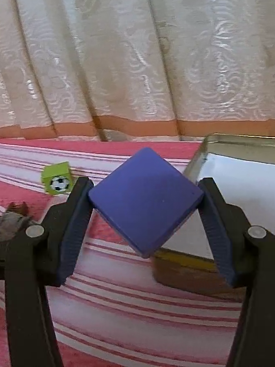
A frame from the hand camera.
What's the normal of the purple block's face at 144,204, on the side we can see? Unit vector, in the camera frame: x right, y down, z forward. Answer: [-0.02, -0.45, -0.89]
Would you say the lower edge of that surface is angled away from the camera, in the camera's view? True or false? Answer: False
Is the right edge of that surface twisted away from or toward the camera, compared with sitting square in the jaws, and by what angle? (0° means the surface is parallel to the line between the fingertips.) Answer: 0°
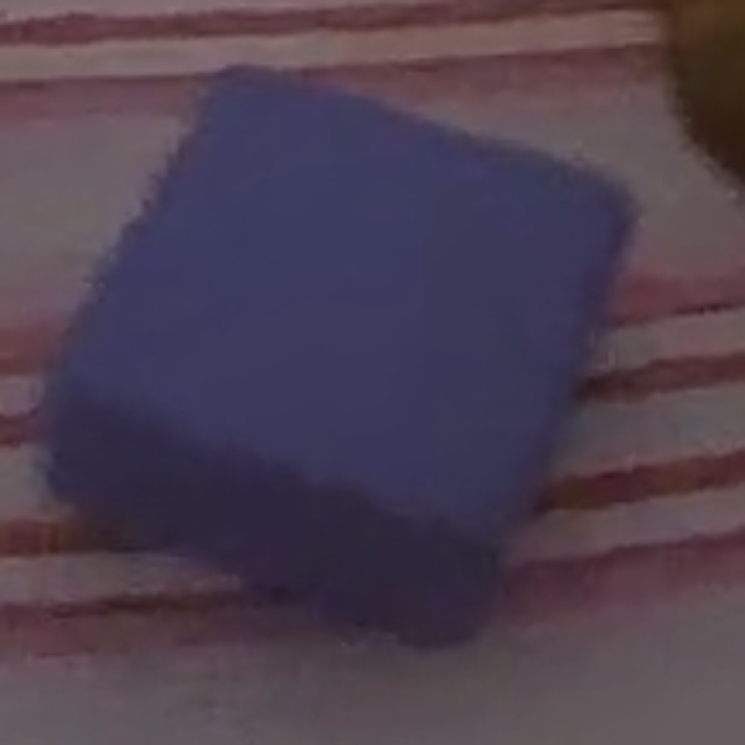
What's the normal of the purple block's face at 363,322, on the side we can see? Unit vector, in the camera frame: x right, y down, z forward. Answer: [0.13, -0.52, -0.84]
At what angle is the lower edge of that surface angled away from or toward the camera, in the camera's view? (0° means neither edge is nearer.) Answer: 33° toward
